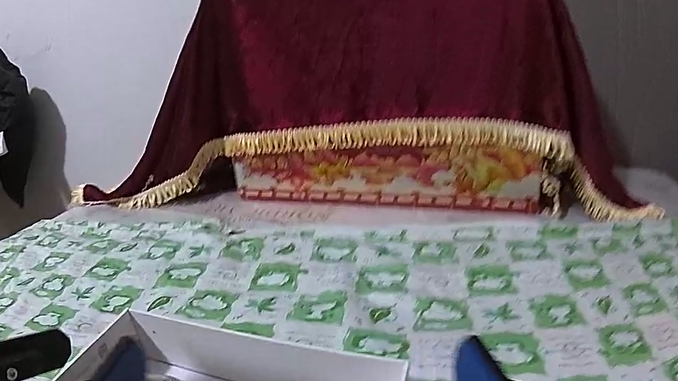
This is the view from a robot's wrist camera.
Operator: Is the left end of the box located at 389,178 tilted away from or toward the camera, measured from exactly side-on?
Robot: Away.
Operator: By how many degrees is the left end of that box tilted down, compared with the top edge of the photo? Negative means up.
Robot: 0
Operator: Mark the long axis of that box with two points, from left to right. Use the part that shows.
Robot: 234,179 and 543,181
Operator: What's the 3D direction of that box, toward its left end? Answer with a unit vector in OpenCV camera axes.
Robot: (-0.96, 0.00, 0.28)
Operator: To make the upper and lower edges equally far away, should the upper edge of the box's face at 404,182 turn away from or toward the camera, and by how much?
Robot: Turn it away from the camera by 21 deg.
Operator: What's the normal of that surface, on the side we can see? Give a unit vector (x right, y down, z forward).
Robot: (-0.27, 0.37, -0.89)
